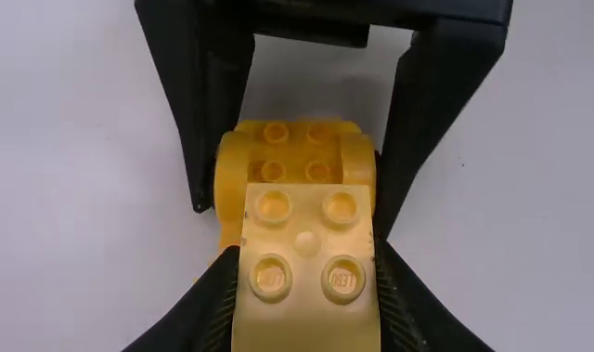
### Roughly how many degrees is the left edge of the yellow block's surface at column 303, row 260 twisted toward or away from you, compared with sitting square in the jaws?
0°

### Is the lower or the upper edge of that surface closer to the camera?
the lower edge

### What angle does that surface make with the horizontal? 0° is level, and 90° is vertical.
4°

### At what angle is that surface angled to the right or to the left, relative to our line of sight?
to the left by 1°

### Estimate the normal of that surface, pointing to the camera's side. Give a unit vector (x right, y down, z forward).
(-0.03, -0.43, -0.90)

